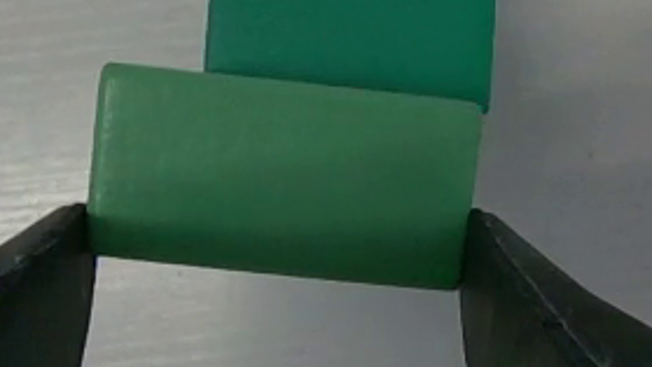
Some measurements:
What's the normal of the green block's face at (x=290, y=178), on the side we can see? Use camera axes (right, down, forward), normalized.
x=0.03, y=0.00, z=-1.00
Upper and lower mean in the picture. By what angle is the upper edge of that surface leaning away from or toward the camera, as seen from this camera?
0°.
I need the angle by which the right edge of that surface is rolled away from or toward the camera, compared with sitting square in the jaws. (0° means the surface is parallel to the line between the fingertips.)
1° away from the camera.
